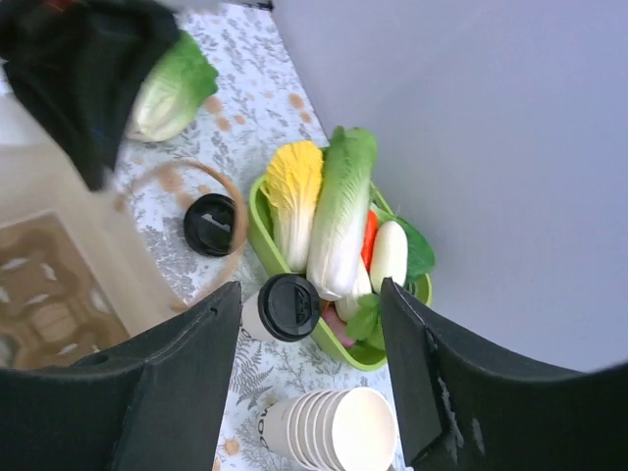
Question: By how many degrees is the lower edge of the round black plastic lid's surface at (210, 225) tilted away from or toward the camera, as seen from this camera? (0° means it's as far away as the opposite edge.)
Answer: Toward by 22°.

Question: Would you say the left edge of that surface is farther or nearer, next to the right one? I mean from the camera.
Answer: Nearer.

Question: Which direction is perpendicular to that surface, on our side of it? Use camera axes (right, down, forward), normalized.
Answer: x=0.62, y=-0.33, z=-0.71

